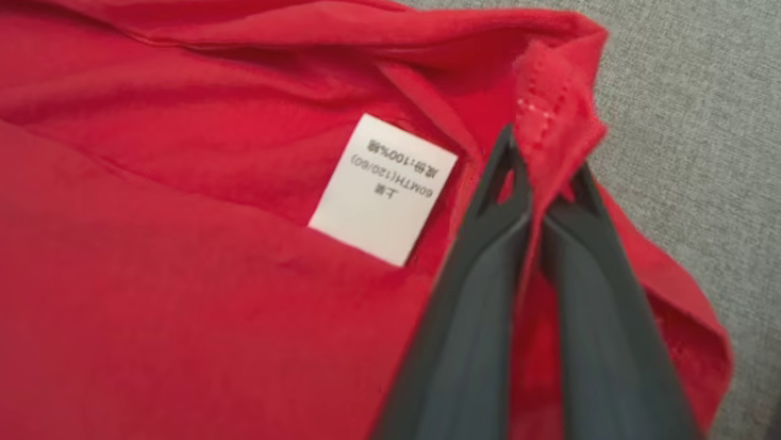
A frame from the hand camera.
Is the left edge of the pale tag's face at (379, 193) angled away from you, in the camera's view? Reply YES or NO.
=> YES
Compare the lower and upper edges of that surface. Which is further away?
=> the lower edge
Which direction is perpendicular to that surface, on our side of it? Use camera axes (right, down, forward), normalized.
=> [-0.24, 0.23, -0.94]
